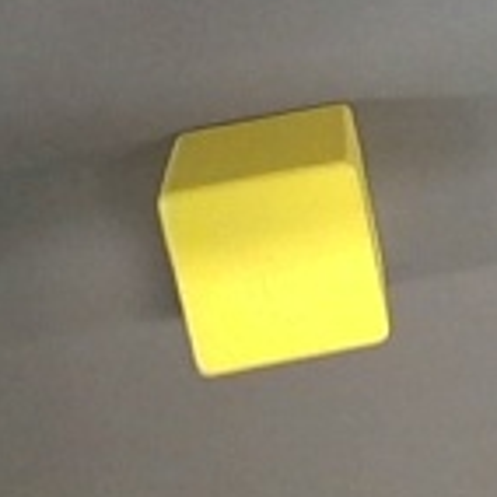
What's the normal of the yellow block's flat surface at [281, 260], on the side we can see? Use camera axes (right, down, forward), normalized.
(-0.12, 0.37, -0.92)
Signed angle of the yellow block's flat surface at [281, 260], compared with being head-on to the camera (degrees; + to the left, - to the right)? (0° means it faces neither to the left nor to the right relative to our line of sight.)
6
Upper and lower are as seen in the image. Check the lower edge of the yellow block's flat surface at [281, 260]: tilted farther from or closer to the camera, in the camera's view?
farther
